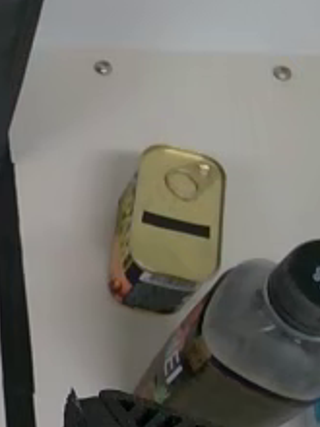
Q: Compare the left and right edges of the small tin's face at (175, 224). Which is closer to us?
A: left
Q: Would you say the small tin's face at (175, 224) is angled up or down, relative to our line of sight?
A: up
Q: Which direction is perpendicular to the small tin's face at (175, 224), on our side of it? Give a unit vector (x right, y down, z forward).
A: [0.35, -0.54, -0.77]
